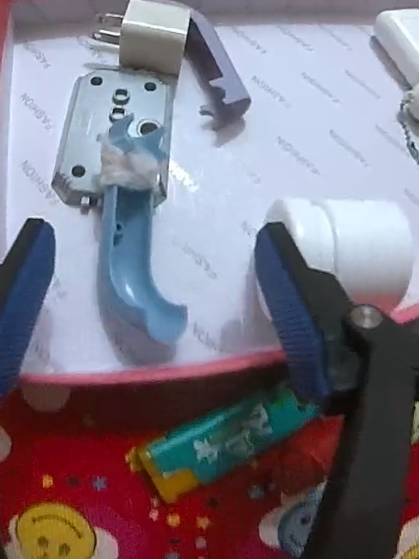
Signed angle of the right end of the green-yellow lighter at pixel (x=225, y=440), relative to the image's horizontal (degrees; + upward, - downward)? 27
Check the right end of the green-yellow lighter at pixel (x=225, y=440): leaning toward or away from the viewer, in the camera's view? Away
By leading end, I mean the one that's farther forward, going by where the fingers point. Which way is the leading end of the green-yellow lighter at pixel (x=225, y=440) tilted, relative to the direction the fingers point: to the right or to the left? Right
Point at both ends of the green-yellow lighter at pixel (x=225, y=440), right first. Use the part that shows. (x=307, y=394) and (x=140, y=478)
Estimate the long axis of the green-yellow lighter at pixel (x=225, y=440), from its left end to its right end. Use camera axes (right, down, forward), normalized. [0.87, -0.42, 0.26]
